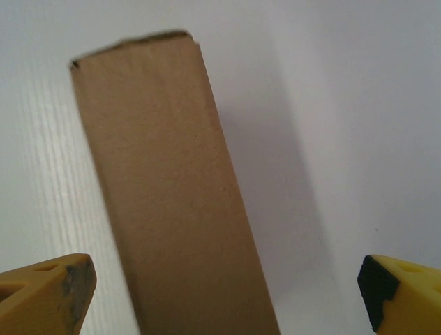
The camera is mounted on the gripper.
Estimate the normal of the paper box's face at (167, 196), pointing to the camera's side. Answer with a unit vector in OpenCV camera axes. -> [0.06, -0.06, -1.00]
